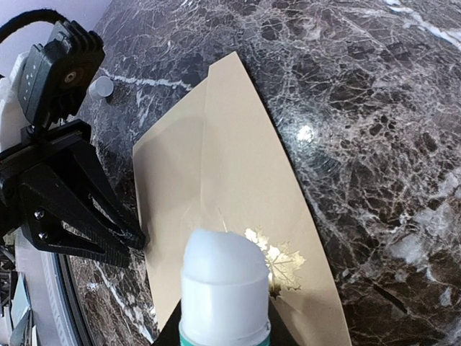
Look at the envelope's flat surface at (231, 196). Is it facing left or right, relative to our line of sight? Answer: left
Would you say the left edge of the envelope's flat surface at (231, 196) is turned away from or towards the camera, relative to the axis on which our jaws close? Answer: away
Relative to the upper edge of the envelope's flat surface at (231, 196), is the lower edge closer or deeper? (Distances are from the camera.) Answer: closer
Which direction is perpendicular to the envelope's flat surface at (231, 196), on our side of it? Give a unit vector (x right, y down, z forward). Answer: [-0.58, -0.22, -0.78]
